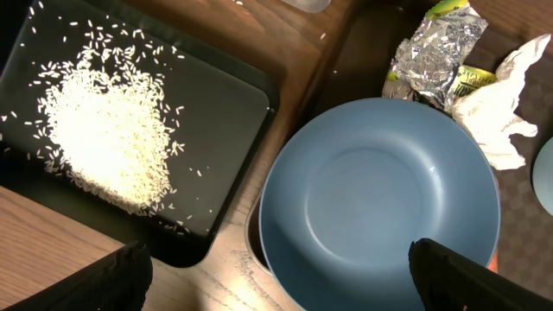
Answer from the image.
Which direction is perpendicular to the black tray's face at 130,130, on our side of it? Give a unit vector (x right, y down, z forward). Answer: (0.00, 0.07, -1.00)
